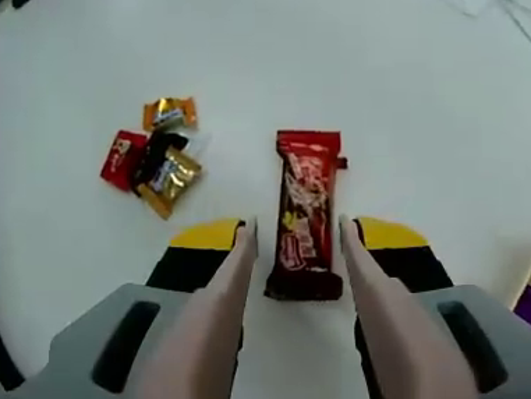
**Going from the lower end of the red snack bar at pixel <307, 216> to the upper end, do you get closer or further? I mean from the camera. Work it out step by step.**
Ends: upper <311, 131>; lower <302, 300>
Axis, lower to upper (right, down, forward): [0.11, -0.96, 0.25]
Result: further

